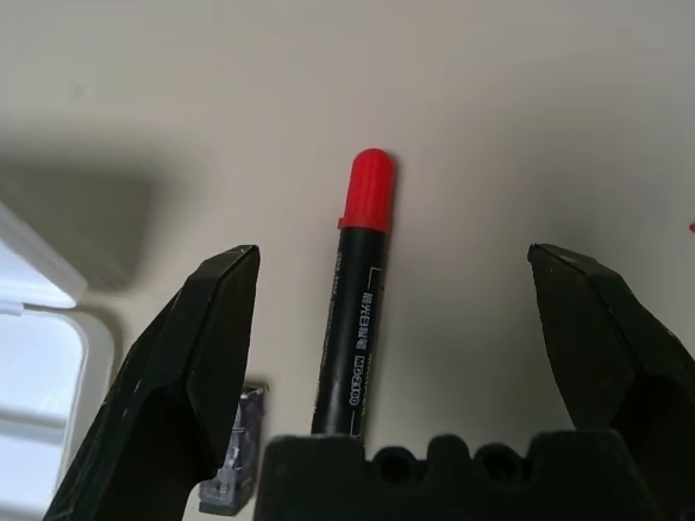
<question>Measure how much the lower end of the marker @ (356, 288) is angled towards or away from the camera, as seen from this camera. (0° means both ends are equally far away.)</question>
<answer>Towards by 5°.</answer>
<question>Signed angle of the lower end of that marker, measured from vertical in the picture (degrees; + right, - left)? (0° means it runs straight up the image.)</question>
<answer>-7</answer>
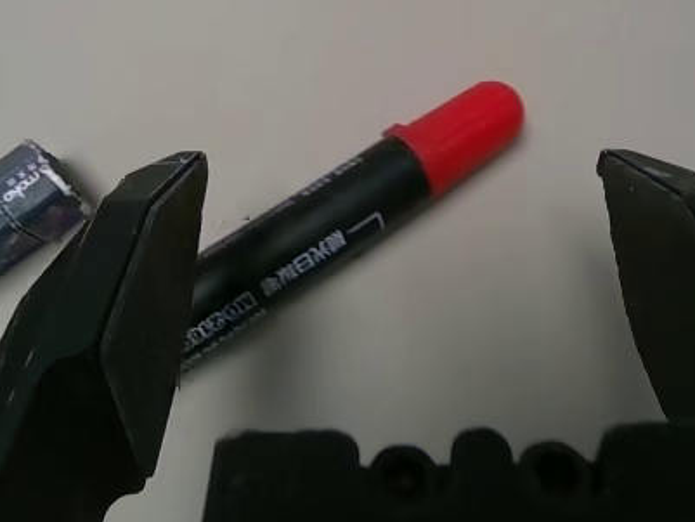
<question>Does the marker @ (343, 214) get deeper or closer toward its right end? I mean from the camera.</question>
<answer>Deeper.</answer>
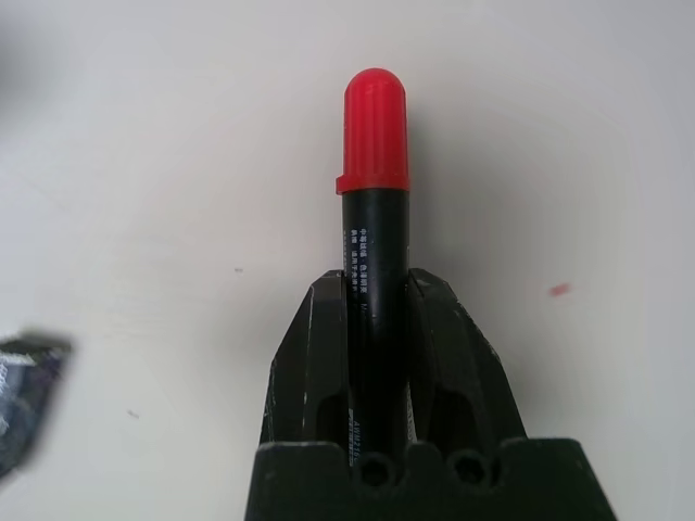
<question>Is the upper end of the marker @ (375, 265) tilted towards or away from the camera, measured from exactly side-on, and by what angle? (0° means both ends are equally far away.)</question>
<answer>Away by 4°.</answer>
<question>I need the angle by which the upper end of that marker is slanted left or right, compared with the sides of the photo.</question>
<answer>Left by 1°.</answer>
